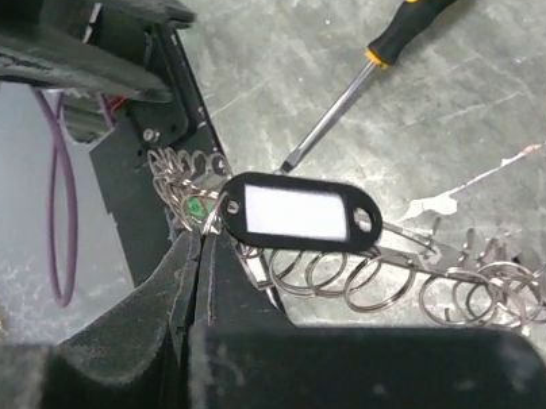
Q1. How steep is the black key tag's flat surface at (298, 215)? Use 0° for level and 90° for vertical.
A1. 54 degrees

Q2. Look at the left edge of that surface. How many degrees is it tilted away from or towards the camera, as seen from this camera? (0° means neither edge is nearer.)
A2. 25 degrees towards

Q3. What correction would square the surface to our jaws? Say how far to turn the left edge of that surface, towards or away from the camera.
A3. turn it 17 degrees away from the camera

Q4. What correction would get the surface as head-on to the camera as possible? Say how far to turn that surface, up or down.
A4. turn it 21 degrees down

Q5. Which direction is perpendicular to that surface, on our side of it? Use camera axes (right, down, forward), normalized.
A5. x=0.36, y=-0.35, z=-0.87

